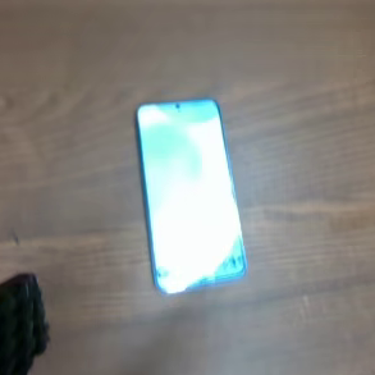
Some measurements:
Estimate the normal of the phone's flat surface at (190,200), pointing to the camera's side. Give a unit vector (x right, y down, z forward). x=0.08, y=-0.18, z=-0.98
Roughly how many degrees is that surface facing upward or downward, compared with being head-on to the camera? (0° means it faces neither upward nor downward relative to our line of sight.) Up by 9 degrees
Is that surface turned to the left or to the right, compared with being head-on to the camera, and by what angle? Right by 5 degrees
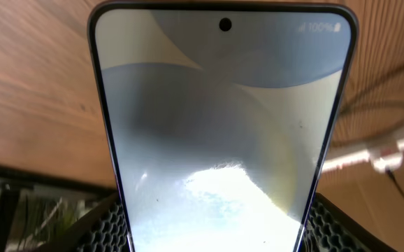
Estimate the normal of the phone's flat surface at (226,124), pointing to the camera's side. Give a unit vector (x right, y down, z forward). x=-0.03, y=0.40, z=-0.92
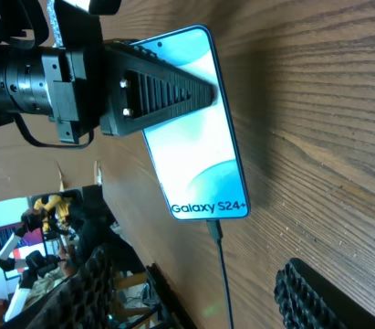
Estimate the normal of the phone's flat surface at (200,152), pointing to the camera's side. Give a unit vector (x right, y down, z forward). x=-0.35, y=0.45, z=-0.82
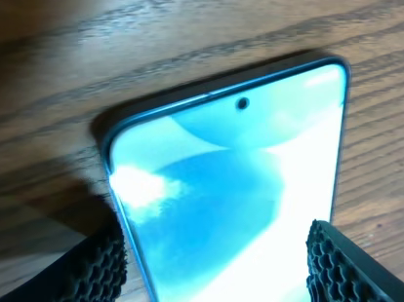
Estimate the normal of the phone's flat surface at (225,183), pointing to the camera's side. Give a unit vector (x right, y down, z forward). x=0.39, y=0.50, z=-0.77
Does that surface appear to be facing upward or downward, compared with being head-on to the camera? Down
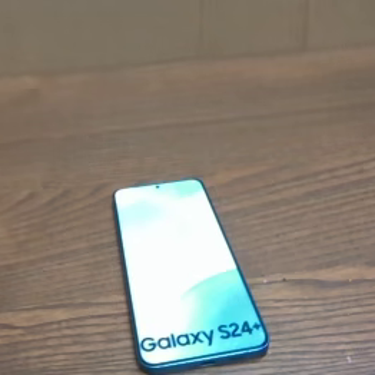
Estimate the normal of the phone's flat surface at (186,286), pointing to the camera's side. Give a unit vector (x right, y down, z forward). x=0.00, y=-0.78, z=-0.62
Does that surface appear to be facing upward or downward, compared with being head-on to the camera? Up
